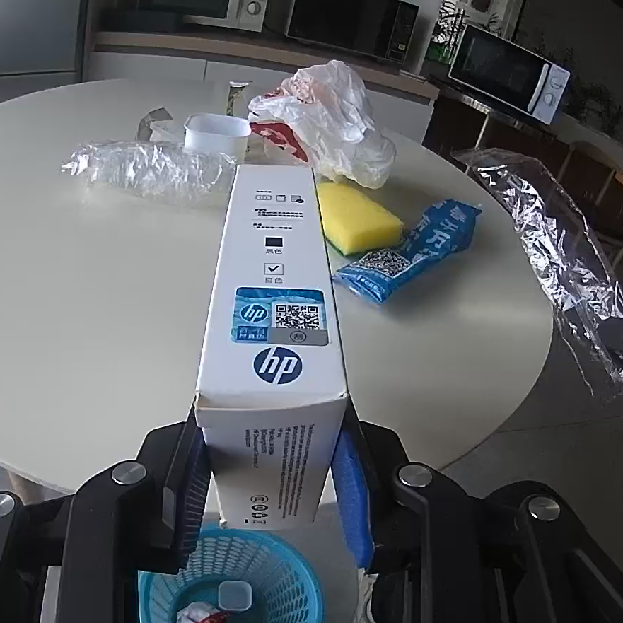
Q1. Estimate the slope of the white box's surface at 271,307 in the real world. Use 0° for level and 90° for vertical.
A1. 9 deg

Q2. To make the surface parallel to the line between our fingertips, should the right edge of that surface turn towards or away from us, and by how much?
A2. turn it towards us by 1 deg

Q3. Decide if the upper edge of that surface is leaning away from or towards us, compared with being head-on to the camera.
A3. away from us

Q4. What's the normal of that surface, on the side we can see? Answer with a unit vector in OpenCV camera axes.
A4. x=0.09, y=-0.73, z=-0.68

